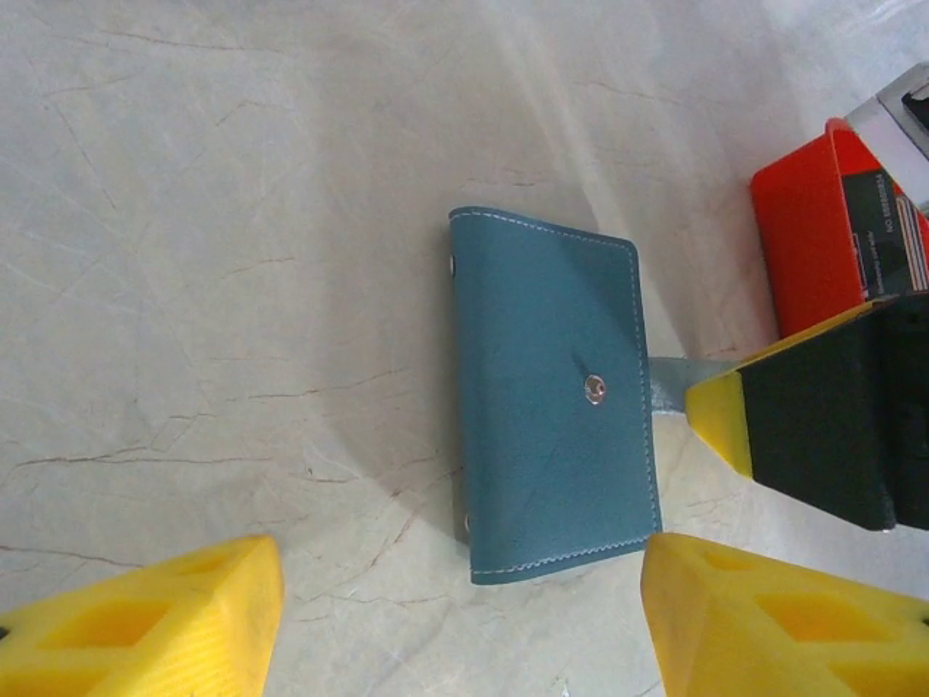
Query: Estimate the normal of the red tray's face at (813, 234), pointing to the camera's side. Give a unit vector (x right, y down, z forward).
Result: [-0.91, 0.14, -0.39]
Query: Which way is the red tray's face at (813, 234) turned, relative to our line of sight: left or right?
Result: Left
